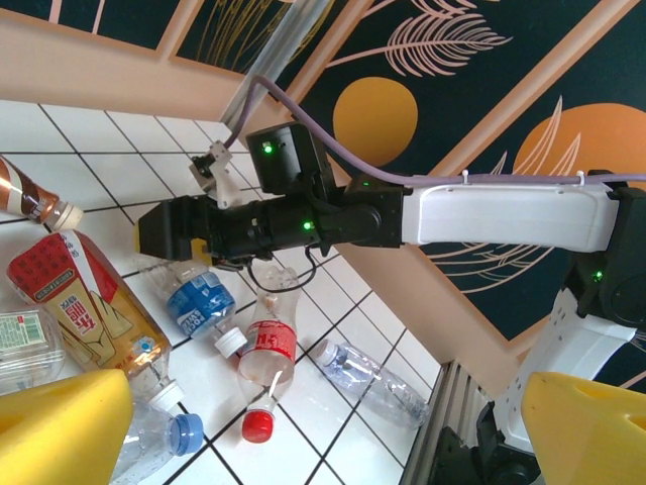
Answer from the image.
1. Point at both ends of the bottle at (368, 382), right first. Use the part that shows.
(425, 421) and (316, 345)
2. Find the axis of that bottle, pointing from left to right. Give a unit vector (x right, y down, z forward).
(0.76, 0.60, 0.24)
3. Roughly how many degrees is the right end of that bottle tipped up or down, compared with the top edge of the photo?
35 deg down
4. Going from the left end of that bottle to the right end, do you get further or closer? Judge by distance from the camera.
Further
